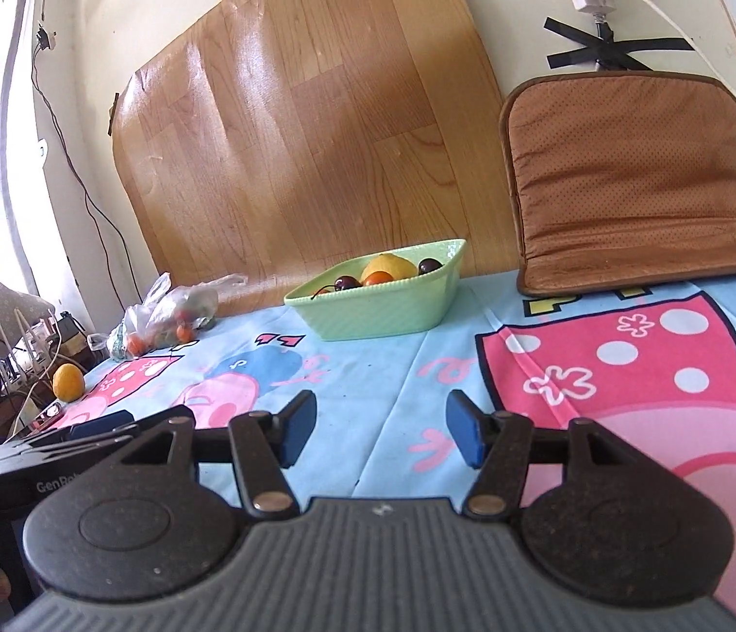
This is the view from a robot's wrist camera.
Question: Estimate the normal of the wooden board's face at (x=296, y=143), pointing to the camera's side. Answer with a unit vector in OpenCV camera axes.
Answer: [-0.37, 0.48, -0.79]

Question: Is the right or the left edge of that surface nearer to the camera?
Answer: the right edge

